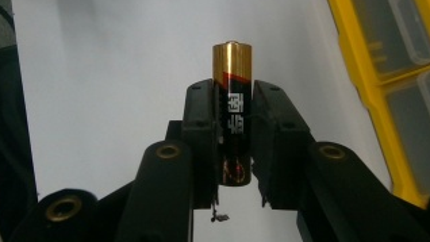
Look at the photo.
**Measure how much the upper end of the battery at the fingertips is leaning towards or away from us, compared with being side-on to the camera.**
towards by 3°

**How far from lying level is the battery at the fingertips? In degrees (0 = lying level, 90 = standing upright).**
9°

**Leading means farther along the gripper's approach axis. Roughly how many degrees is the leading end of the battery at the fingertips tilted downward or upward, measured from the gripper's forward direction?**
up by 71°

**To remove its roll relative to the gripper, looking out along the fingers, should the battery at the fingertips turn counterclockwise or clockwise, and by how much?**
turn it CCW by 1°

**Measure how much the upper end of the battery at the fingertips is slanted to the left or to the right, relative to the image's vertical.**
right by 1°

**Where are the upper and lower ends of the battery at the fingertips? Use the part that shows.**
[236, 41] and [234, 186]

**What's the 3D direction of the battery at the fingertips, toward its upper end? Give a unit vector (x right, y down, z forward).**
(0.02, -1.00, -0.08)

